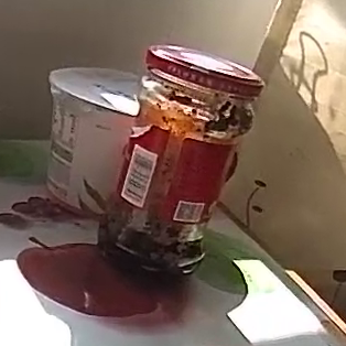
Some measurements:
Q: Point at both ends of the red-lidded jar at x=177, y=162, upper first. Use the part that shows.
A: x=214, y=55 and x=140, y=270
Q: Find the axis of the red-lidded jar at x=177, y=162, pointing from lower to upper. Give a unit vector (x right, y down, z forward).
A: [0.30, -0.90, -0.32]
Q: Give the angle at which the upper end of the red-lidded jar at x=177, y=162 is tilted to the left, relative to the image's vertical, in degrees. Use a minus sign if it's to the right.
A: -19
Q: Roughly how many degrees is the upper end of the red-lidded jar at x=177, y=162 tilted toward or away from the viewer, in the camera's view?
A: Toward the viewer by 18°
